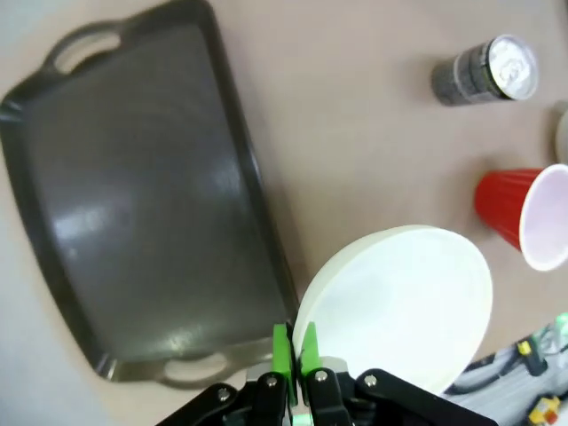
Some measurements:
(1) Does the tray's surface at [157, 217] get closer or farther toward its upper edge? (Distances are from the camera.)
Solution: closer
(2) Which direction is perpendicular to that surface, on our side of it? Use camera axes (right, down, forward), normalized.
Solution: x=0.02, y=0.23, z=-0.97
